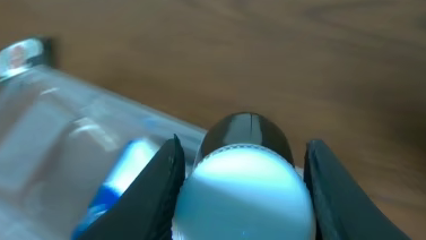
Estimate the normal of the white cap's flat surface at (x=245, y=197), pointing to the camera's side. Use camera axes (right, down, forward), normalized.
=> (-0.08, 0.17, -0.98)
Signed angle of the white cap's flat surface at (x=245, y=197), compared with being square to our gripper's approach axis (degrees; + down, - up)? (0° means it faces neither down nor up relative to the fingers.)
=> -28
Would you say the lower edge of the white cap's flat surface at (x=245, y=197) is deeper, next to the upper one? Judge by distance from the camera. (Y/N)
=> Y
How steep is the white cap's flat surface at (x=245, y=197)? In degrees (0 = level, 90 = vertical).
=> 36 degrees
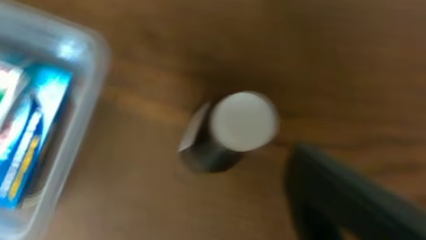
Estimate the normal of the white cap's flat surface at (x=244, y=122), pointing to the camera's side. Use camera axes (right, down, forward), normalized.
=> (0.15, -0.14, -0.98)
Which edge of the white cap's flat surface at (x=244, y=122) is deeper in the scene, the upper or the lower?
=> Upper
